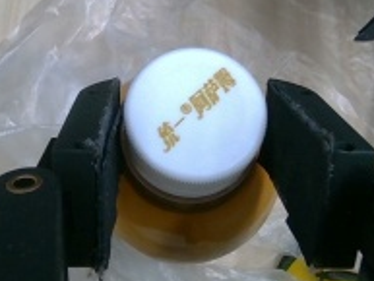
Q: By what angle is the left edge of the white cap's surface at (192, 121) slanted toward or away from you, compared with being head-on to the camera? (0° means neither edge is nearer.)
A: 6 degrees toward me
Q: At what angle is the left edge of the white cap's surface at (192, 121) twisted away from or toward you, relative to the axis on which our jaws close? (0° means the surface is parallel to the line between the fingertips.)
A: 1 degree toward me
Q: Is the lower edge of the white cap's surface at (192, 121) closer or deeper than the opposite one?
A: closer
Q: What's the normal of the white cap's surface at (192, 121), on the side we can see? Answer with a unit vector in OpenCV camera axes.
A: (0.08, -0.22, -0.97)
